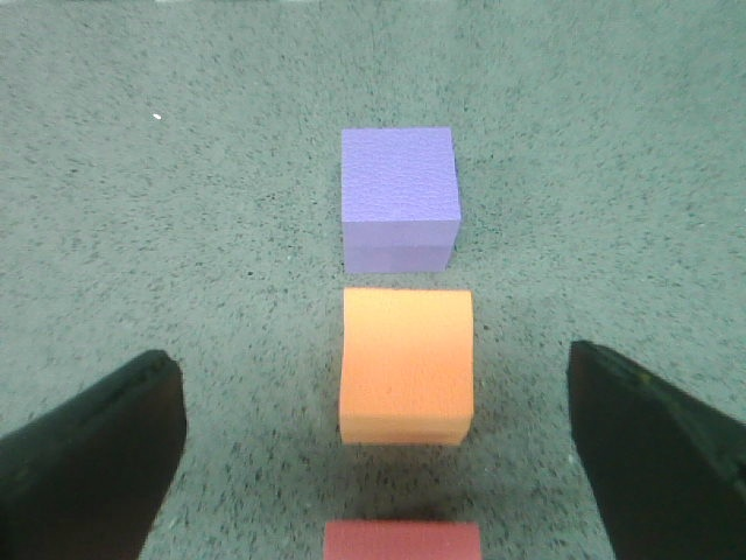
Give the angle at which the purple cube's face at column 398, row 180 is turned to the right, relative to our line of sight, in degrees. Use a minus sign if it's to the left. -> 3
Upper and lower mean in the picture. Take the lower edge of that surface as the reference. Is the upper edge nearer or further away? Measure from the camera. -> further away
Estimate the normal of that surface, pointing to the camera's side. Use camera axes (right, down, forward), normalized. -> x=0.00, y=-0.42, z=-0.91
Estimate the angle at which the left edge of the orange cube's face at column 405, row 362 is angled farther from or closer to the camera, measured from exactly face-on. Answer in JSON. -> {"direction": "closer", "degrees": 3}
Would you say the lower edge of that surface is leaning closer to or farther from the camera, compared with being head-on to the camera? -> closer
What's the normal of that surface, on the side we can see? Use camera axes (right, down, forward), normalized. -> x=0.01, y=-0.43, z=-0.90
